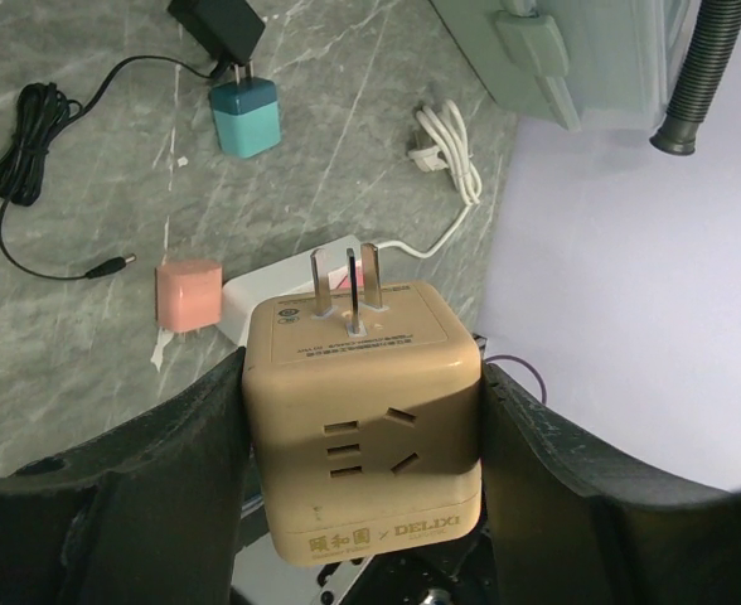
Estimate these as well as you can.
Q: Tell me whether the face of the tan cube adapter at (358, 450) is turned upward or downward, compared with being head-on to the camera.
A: downward
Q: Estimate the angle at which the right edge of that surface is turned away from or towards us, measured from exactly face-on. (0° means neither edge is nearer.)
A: 8 degrees away from us
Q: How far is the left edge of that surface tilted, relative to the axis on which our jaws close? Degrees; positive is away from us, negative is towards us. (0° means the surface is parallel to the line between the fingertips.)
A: -10
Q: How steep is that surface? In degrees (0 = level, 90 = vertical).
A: 47 degrees
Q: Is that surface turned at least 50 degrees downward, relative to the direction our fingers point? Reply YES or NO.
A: NO
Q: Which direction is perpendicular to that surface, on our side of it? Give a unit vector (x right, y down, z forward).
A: [0.12, 0.35, -0.93]
